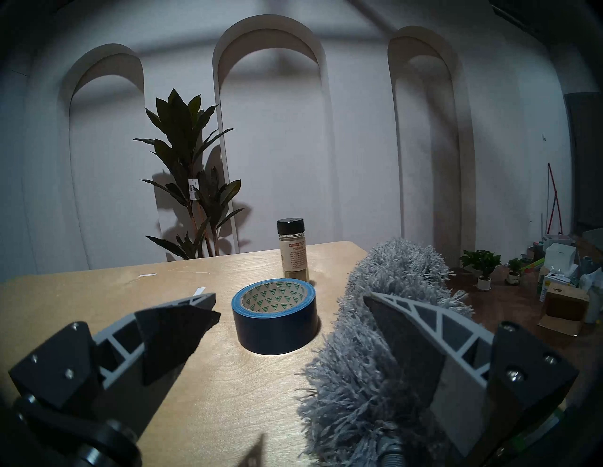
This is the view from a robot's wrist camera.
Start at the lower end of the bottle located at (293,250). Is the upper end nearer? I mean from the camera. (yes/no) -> yes
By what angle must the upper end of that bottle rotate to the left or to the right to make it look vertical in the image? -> turn it right by 6 deg
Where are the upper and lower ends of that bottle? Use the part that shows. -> (289,217) and (296,283)
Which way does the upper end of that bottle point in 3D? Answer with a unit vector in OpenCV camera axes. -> x=-0.09, y=-0.98, z=-0.19
